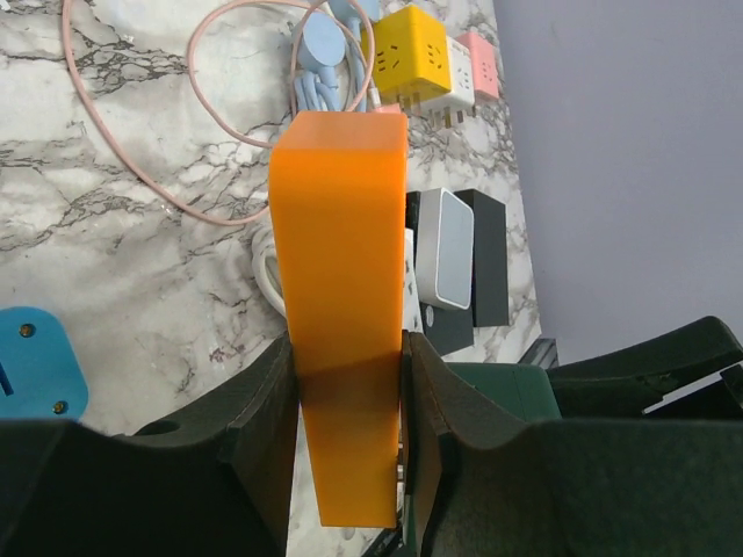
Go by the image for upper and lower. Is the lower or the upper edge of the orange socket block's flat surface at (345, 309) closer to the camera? the upper edge
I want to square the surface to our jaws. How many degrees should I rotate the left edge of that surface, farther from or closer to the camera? turn it 2° closer to the camera
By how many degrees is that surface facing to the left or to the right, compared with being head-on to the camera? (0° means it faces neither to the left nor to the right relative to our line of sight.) 6° to the left
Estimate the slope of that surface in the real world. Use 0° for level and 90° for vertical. 64°
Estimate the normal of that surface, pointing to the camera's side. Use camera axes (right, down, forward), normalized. (-0.03, 0.59, -0.81)
